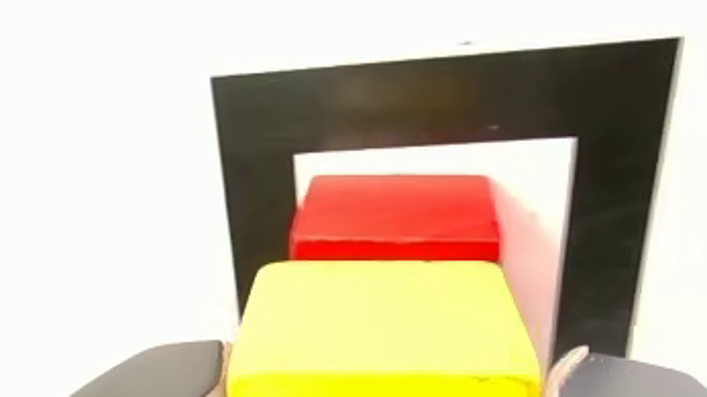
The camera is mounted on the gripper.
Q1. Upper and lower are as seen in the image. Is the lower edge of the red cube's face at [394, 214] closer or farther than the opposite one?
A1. Closer

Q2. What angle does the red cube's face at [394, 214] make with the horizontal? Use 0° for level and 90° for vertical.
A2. 89 degrees

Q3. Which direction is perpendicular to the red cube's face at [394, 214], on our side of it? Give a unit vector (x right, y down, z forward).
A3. x=0.00, y=-0.95, z=-0.32

